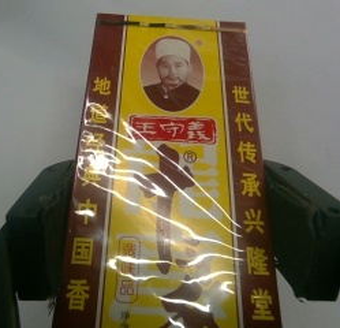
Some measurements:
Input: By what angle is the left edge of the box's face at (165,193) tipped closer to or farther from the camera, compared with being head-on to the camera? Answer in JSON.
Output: {"direction": "closer", "degrees": 6}
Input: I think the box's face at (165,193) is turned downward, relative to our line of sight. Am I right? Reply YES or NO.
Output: NO
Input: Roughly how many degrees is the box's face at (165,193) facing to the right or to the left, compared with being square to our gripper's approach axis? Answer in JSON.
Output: {"direction": "none", "degrees": 0}
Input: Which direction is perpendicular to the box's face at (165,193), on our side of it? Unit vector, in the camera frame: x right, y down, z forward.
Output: x=0.11, y=-0.35, z=-0.93
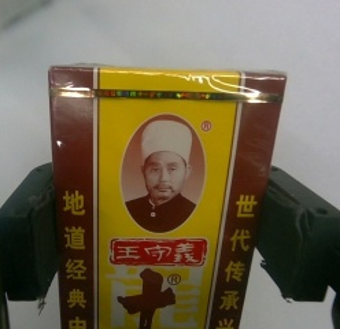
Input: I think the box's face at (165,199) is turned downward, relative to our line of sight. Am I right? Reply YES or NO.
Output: YES
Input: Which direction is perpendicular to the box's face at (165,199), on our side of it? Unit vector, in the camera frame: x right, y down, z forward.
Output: x=0.14, y=0.27, z=-0.95
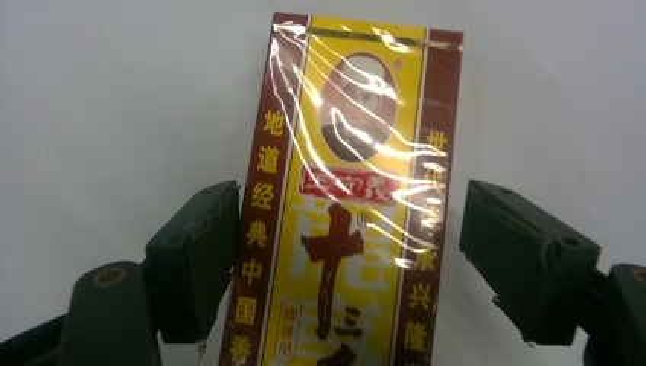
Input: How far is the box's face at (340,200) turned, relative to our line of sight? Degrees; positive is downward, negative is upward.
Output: -2
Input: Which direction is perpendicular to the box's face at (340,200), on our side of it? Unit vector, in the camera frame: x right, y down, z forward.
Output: x=-0.04, y=-0.09, z=-1.00
